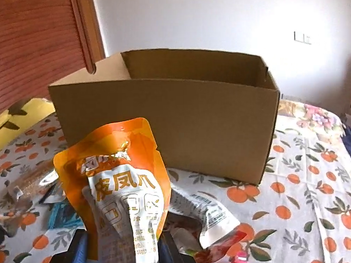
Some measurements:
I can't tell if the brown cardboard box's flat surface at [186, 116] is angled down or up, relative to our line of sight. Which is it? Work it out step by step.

Normal (right, down, forward): (-0.29, 0.51, -0.81)
Result: Down

